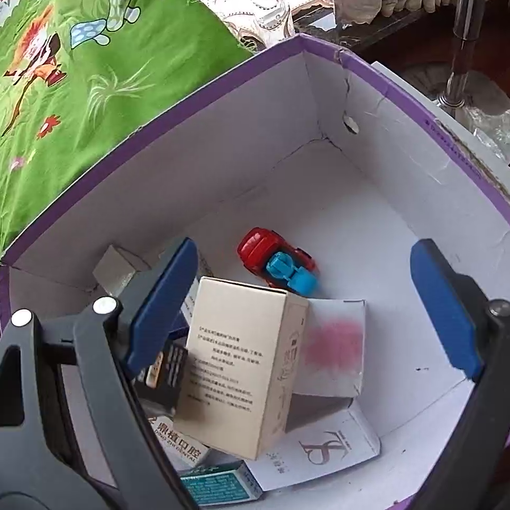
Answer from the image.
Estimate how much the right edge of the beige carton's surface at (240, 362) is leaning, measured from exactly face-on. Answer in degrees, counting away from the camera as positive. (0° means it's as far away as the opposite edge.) -23
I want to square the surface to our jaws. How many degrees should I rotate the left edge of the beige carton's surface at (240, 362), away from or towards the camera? Turn it towards the camera by 13°.
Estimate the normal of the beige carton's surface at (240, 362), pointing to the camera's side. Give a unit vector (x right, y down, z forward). (-0.35, -0.22, -0.91)
